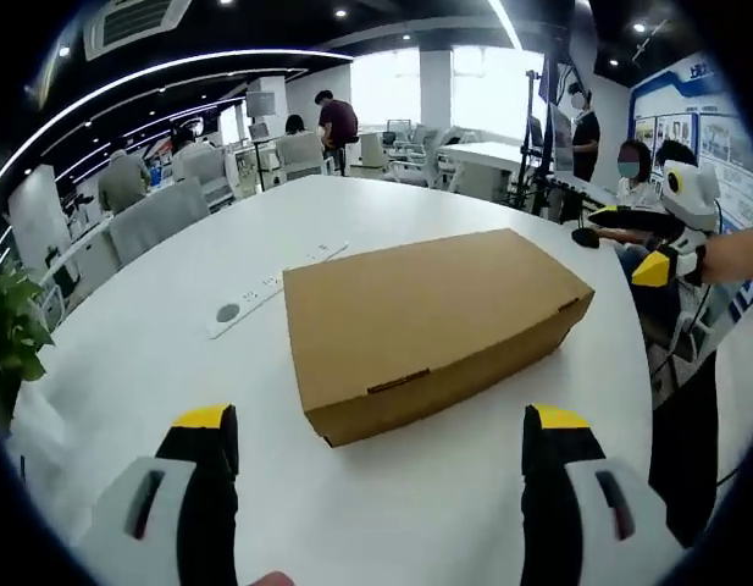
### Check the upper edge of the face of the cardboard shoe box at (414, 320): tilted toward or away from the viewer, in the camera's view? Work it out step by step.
Normal (right, down, forward): x=-0.04, y=-0.78, z=-0.63
Result: Away

